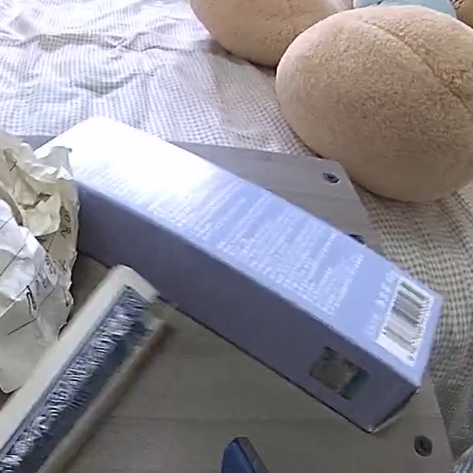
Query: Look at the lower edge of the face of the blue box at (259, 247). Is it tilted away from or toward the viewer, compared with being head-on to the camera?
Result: toward
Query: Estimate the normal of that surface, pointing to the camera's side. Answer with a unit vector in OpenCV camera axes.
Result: (0.23, -0.72, -0.66)
